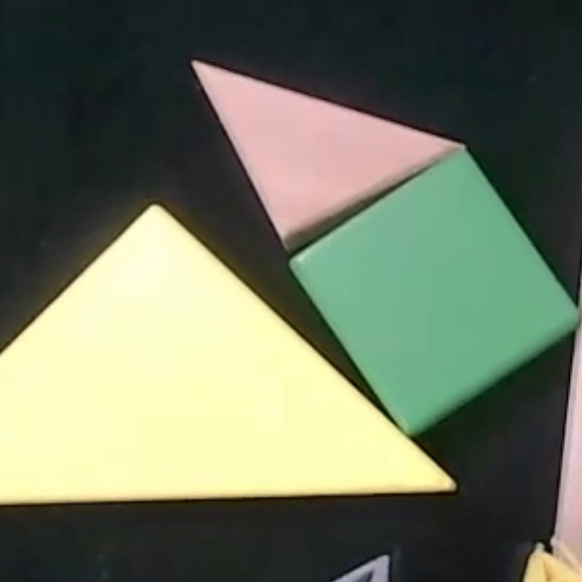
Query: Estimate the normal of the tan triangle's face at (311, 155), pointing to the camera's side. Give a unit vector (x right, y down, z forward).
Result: [-0.21, -0.36, -0.91]
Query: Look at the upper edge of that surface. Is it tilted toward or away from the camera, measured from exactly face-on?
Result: away from the camera
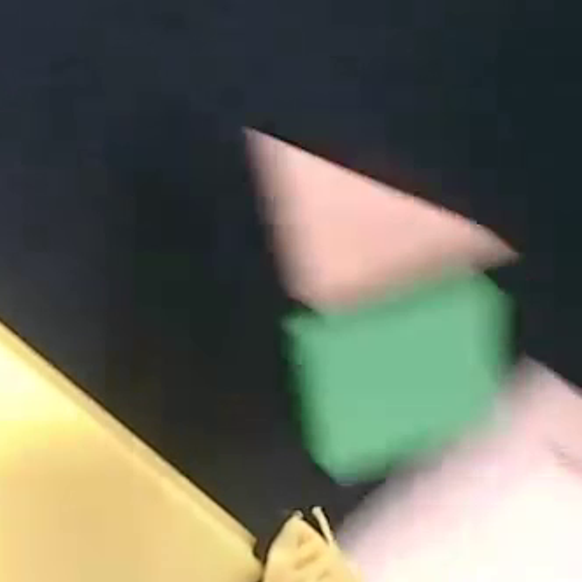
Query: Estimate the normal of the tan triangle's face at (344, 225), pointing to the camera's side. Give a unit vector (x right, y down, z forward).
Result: [0.27, 0.32, -0.91]
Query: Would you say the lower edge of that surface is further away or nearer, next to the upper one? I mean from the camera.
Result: further away
